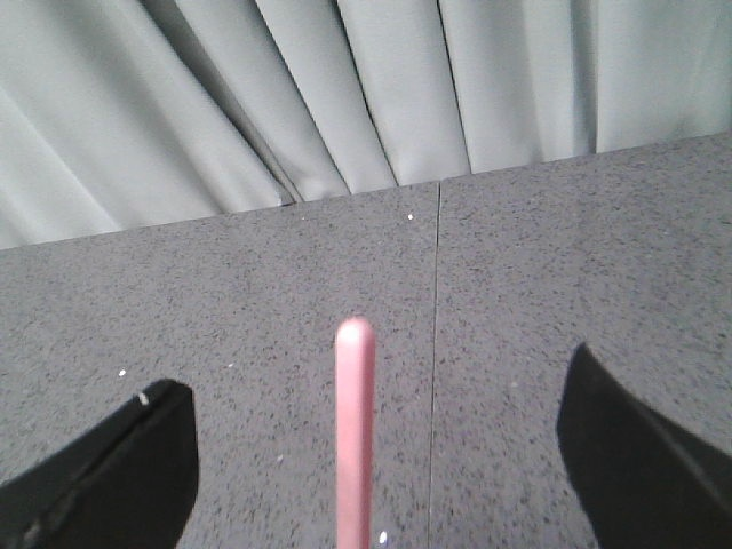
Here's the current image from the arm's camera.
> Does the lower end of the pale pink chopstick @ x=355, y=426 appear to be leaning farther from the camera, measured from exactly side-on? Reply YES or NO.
YES
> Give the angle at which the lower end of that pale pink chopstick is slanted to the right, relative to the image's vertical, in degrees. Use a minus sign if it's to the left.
-1
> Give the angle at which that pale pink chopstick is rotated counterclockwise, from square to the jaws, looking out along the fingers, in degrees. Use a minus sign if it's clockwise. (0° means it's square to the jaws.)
-3
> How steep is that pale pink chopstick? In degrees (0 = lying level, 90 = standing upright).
59°
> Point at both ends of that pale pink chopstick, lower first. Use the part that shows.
x=352, y=548 and x=357, y=318
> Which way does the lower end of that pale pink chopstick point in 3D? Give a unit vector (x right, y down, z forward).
(-0.02, 0.96, 0.28)
